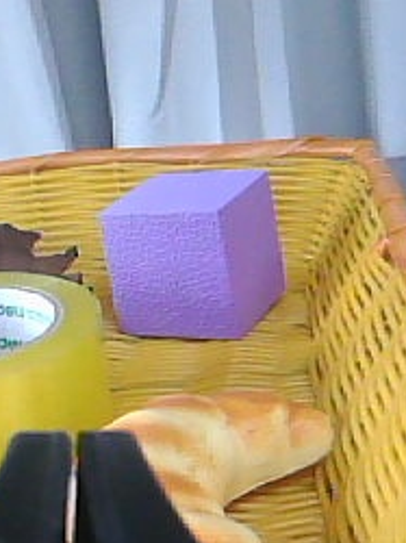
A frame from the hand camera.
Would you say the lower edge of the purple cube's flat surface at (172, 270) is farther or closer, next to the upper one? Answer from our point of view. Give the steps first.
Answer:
Normal (right, down, forward): x=-0.38, y=0.37, z=-0.85
Result: Farther.
